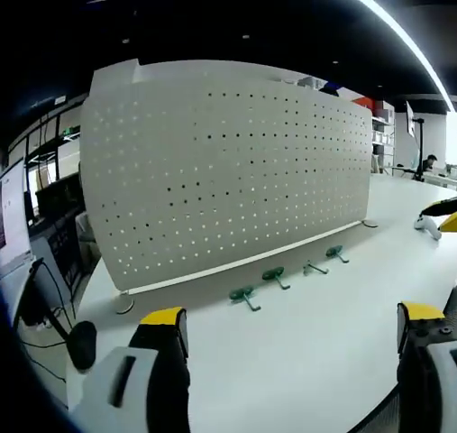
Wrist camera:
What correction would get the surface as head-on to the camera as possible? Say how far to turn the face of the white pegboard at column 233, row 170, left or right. Turn it 18 degrees left.
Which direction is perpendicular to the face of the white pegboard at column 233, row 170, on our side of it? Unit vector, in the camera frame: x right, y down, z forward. x=0.29, y=0.28, z=-0.92
